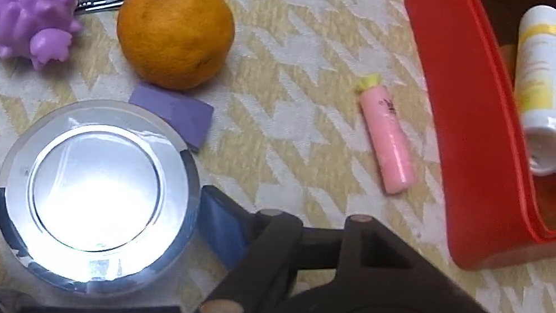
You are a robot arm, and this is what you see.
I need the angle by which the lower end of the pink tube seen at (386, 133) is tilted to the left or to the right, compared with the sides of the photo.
To the right by 16 deg
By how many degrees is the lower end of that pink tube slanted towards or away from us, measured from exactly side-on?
Towards us by 15 deg
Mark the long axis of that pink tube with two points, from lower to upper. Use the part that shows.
(401, 192) and (367, 76)
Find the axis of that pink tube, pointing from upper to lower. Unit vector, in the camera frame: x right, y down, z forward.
[0.21, 0.94, -0.28]
